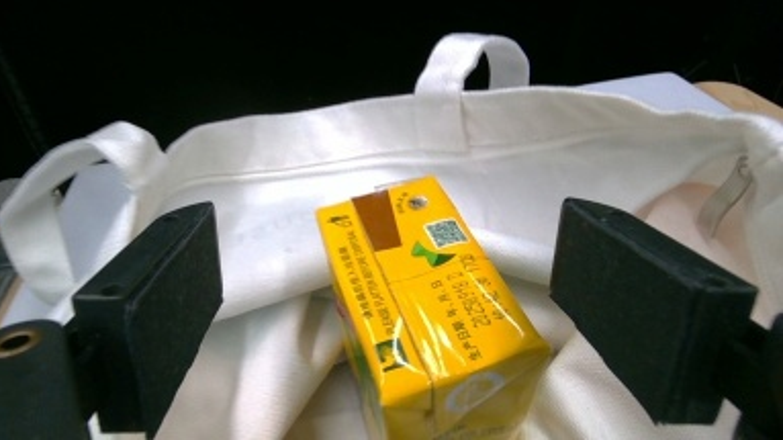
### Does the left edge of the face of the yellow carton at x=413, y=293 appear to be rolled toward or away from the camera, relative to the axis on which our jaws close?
away

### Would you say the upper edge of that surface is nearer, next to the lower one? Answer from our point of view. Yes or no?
no

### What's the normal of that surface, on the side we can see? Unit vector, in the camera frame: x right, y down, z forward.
x=-0.08, y=-0.69, z=-0.72

